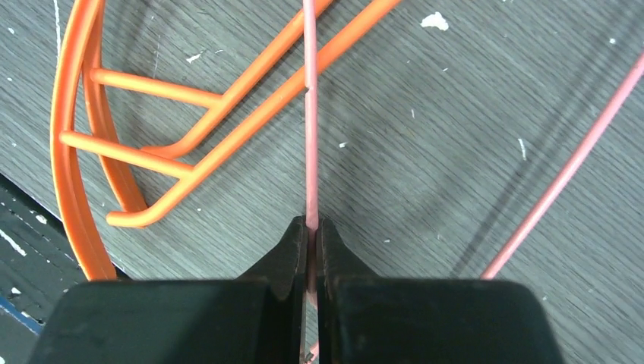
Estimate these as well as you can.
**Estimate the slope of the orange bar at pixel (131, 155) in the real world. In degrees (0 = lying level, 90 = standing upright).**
3°

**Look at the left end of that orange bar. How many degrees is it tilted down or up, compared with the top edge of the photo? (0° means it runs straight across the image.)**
16° up

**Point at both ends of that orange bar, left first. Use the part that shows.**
(59, 134) and (191, 173)

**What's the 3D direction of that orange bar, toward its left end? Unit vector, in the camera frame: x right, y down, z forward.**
[-0.96, -0.28, 0.00]

